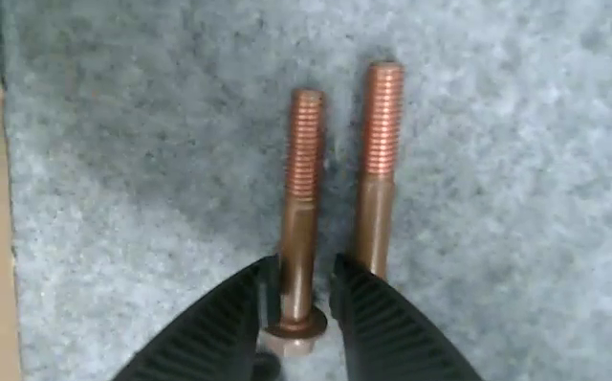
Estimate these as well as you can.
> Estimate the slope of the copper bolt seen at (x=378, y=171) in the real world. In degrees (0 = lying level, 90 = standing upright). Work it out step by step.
Ends: upper (x=388, y=62); lower (x=368, y=276)
Axis, lower to upper (right, down, forward): [0.03, -0.94, -0.33]
Up: [-0.03, 0.35, -0.94]
Result: 1 degree.
